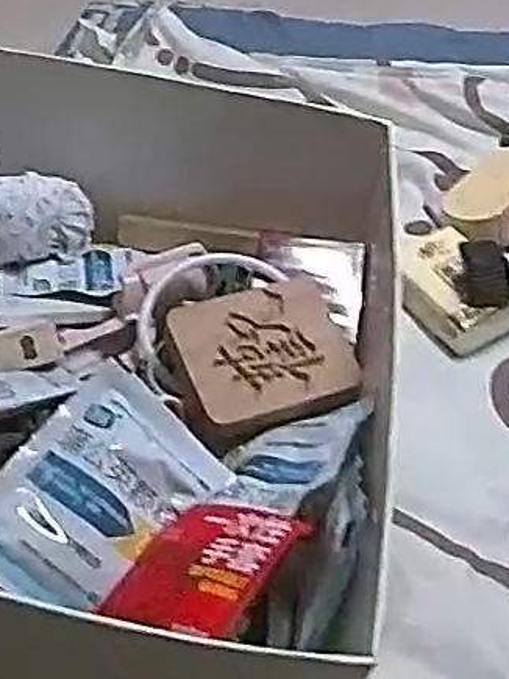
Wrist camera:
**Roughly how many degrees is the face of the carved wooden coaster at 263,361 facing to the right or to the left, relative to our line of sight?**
to the right by 11 deg

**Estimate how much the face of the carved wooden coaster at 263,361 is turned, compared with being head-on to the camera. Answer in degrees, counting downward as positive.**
-32

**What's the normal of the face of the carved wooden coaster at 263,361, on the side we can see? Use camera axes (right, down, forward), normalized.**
[0.15, -0.54, -0.83]

